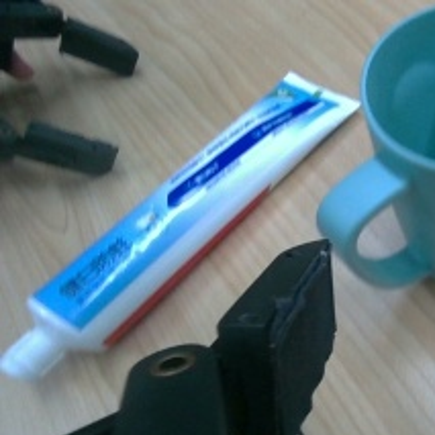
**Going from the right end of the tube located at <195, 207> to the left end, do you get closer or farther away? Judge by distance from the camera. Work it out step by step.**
Ends: left <14, 376>; right <335, 76>
Axis, right to left (right, down, forward): [-0.65, 0.71, -0.27]
Result: closer

